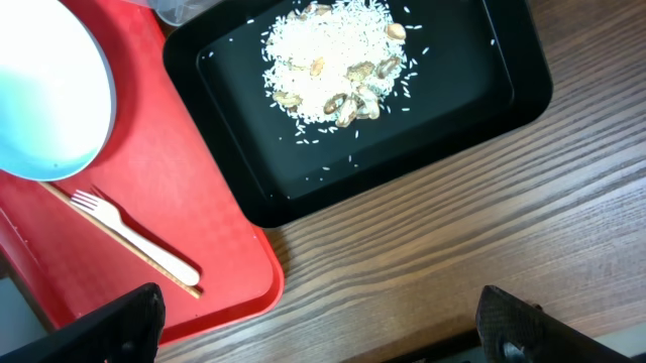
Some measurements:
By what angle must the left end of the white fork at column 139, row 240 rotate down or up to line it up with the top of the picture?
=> turn it 37 degrees down
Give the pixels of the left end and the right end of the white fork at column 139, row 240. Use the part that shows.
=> column 74, row 192 and column 197, row 283
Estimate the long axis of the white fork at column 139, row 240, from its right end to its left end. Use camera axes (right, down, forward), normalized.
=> [-0.79, -0.61, -0.07]
